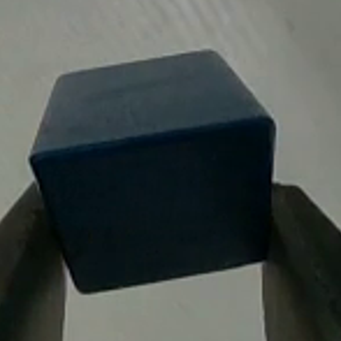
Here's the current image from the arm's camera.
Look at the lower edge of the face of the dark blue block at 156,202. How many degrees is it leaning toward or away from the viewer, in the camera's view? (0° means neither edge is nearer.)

37 degrees away from the viewer

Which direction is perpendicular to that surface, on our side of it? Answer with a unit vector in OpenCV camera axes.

[0.12, 0.57, -0.81]

